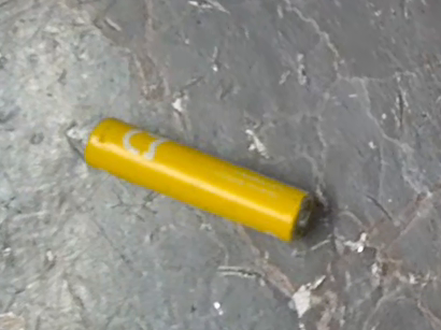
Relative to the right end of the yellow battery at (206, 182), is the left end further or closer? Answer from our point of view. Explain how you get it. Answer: Ends: left (88, 137); right (310, 221)
Axis, right to left (right, down, forward): [-0.86, -0.35, 0.36]
Result: further
